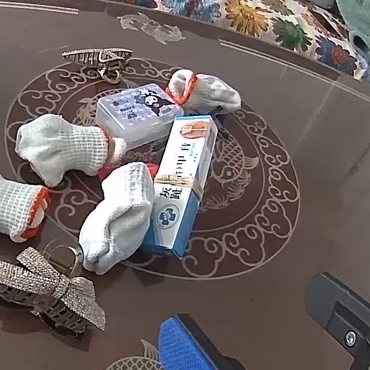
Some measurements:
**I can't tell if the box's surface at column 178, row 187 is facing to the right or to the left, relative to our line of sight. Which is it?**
left

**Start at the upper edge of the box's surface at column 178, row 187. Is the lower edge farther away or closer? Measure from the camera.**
closer

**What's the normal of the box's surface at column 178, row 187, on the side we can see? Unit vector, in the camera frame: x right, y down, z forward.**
x=-0.34, y=-0.55, z=-0.77

